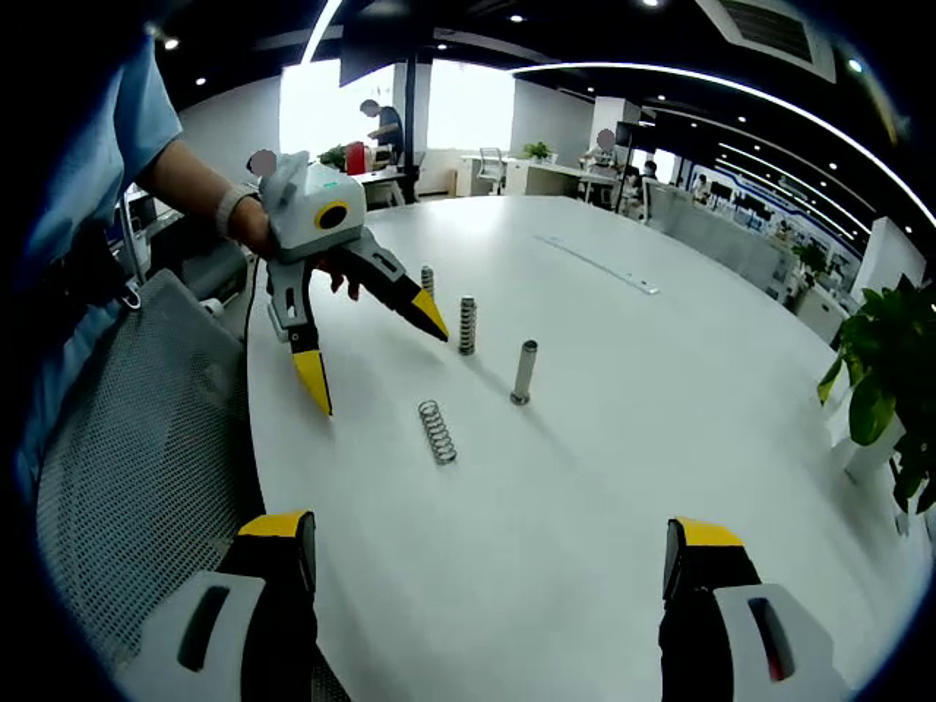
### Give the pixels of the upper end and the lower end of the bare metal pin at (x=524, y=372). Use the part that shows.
(x=531, y=339) and (x=517, y=404)

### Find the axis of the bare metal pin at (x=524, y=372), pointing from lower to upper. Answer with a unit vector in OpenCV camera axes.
[0.04, -0.80, -0.59]

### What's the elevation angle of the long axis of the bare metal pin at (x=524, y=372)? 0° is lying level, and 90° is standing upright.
88°.

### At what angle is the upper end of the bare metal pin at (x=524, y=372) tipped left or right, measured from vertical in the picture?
12° right.

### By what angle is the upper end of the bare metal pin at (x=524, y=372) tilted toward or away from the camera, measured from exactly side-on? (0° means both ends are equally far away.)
40° toward.

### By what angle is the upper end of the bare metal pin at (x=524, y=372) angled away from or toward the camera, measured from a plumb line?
2° away.

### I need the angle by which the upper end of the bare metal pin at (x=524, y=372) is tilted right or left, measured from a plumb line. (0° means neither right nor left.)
0°.

